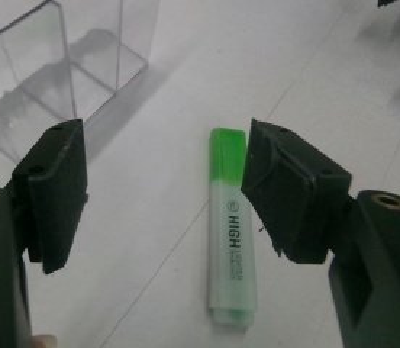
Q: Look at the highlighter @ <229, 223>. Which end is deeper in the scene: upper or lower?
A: Upper.
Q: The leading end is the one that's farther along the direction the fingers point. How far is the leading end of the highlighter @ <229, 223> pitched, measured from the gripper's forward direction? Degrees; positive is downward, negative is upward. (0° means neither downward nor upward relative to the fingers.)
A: -46
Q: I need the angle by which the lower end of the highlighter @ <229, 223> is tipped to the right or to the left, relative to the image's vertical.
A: 2° right.
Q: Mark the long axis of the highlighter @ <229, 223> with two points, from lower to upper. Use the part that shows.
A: <232, 327> and <225, 127>
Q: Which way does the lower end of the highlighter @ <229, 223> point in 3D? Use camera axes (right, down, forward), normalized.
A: x=0.00, y=0.90, z=-0.44
